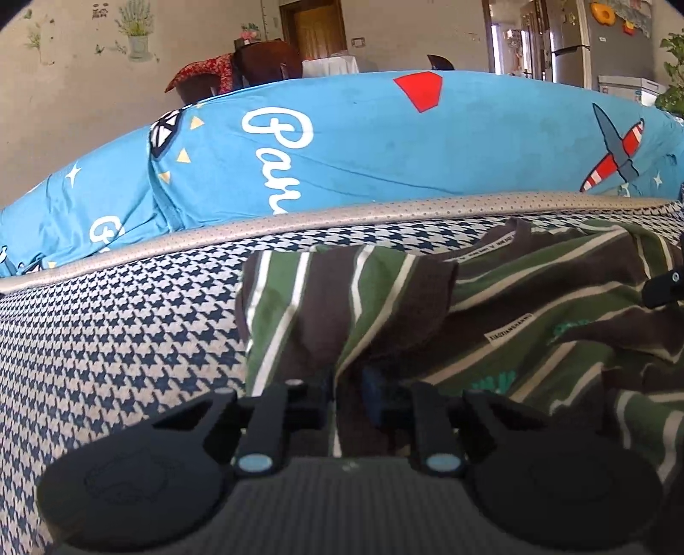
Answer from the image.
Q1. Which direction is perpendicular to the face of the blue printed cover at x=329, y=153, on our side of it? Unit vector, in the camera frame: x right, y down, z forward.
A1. (-0.05, 0.25, -0.97)

